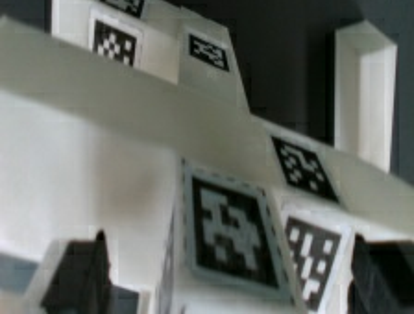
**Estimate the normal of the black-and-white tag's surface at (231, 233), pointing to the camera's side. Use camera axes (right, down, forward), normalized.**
x=0.27, y=-0.84, z=-0.47

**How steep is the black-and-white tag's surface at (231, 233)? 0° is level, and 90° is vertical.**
89 degrees.

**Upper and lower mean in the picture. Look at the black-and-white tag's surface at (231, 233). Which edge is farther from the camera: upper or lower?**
The upper edge.

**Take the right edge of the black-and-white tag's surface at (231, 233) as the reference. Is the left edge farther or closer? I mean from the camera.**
Closer.

